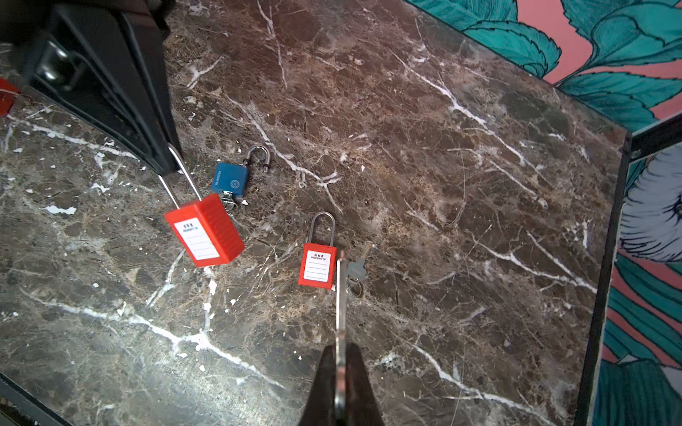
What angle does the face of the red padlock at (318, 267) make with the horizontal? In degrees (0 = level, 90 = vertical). 2 degrees.
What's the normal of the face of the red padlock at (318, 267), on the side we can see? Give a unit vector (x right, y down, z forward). x=0.10, y=-0.32, z=-0.94
